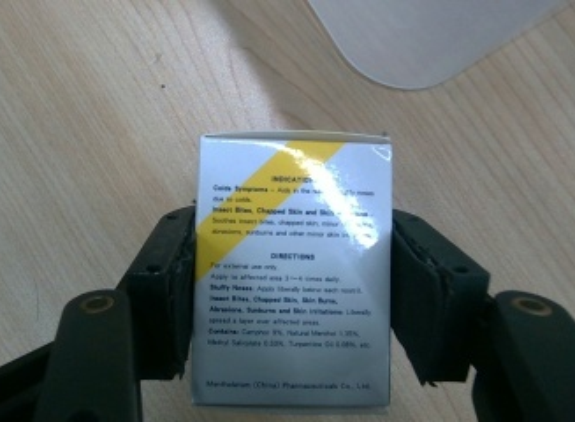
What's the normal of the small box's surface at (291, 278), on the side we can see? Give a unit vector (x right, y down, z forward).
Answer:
x=0.09, y=-0.09, z=-0.99
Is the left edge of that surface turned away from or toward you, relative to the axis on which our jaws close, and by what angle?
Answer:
0°
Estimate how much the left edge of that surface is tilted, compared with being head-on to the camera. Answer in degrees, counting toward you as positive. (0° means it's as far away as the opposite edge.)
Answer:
6
